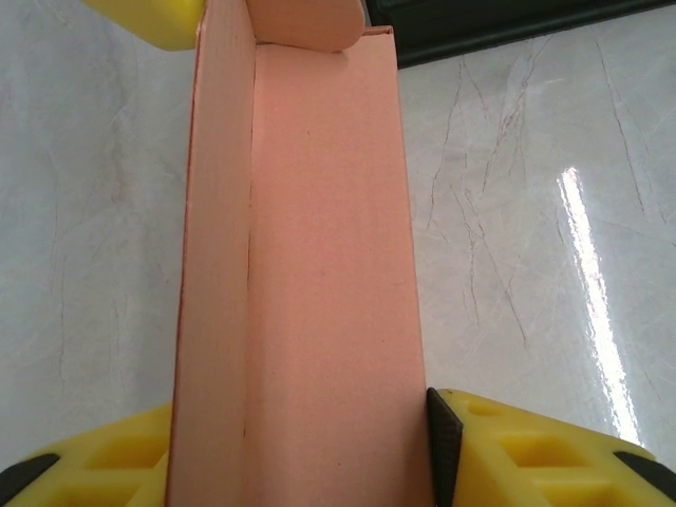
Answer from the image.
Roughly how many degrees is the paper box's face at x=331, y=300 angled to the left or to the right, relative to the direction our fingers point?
to the left by 5°
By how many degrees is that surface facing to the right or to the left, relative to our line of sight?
to the left by 4°
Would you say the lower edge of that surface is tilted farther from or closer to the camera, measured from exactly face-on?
closer to the camera
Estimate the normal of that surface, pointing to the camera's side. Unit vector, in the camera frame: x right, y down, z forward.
[-0.06, -0.27, -0.96]
